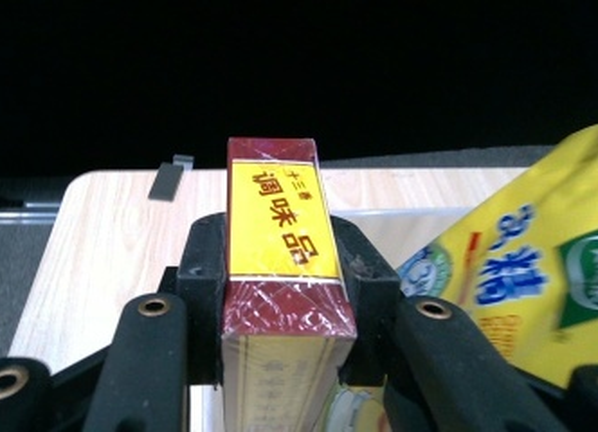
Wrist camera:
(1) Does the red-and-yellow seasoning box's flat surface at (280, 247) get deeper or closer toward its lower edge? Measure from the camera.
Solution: Closer
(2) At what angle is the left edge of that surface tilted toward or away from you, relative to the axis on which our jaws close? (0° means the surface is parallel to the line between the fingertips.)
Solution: 1° toward me
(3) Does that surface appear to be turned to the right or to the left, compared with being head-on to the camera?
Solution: To the right
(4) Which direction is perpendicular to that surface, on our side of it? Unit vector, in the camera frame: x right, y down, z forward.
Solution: x=0.14, y=-0.67, z=-0.73
